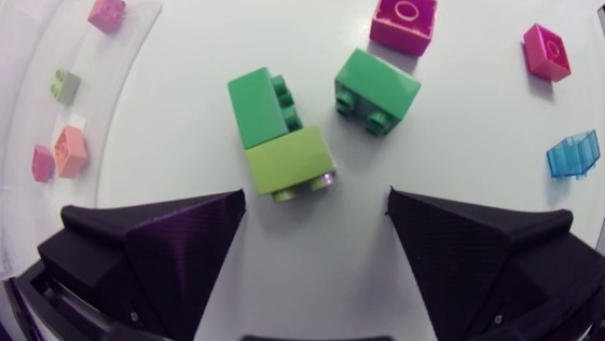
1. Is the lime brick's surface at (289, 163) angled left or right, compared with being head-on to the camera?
Left
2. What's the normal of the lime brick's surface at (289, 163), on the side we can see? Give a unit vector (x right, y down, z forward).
x=-0.14, y=-0.06, z=-0.99
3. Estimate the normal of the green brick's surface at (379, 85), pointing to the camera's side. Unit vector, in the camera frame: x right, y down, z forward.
x=-0.15, y=-0.04, z=-0.99
